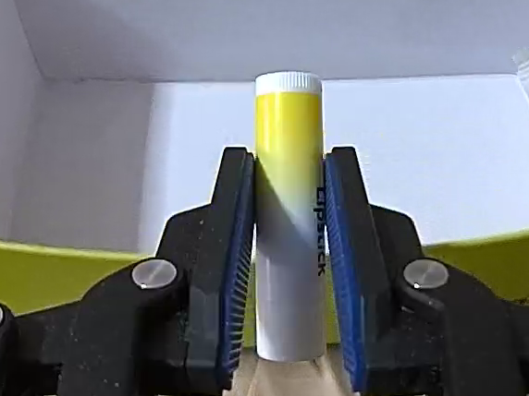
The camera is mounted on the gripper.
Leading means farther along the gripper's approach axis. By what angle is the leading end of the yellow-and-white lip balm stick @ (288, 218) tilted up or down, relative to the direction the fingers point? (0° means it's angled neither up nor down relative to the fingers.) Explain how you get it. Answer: Ends: upper (287, 71); lower (290, 363)
Axis, lower to upper (right, down, forward): [-0.01, -0.99, -0.13]
Fingers: [0.03, -0.56, 0.83]
Result: 64 degrees up
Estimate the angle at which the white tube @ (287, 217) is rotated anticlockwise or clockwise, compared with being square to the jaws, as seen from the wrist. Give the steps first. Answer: Ends: upper (285, 72); lower (290, 361)
Axis, lower to upper (right, down, forward): [-0.01, -0.99, -0.13]
Fingers: [0.03, -0.56, 0.83]
Result: 1 degree anticlockwise
